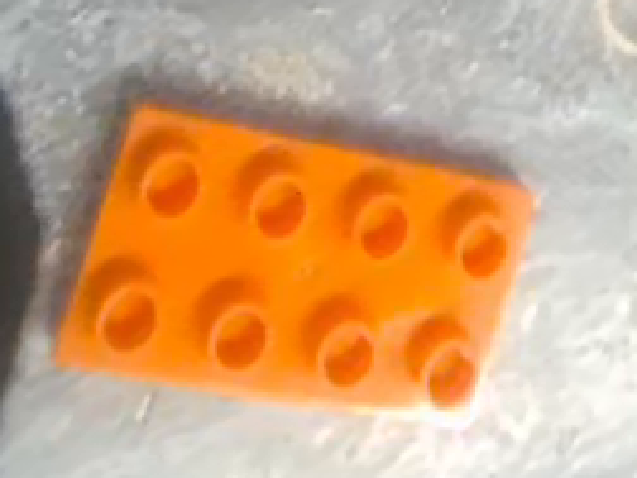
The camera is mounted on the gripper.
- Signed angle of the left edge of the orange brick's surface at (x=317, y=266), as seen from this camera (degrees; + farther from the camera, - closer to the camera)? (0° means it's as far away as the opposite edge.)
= -7
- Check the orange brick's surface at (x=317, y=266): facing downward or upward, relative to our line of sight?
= down
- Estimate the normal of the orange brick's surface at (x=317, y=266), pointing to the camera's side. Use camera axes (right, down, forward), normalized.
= [0.12, 0.29, -0.95]
